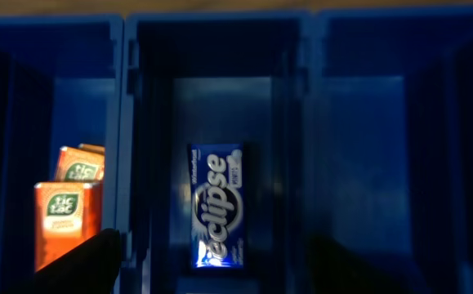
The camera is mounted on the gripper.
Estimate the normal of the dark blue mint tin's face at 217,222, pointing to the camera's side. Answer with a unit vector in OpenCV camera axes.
x=0.01, y=-0.12, z=-0.99

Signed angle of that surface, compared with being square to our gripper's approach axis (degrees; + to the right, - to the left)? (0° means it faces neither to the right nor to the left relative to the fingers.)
-4

